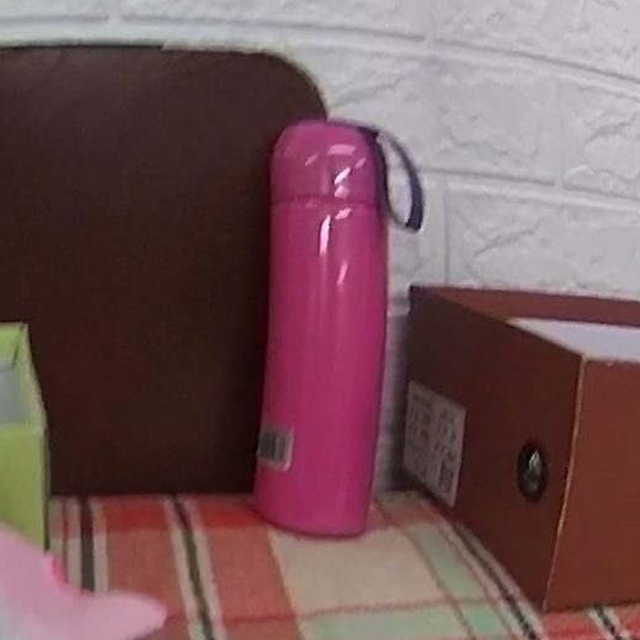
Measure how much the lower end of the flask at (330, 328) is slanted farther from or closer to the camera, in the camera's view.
closer to the camera by 2 degrees
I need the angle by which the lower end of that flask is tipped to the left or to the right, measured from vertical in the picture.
to the left by 4 degrees
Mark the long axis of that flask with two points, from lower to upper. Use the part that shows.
(303, 535) and (335, 119)
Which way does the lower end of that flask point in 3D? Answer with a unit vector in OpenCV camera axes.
x=-0.12, y=0.99, z=-0.05
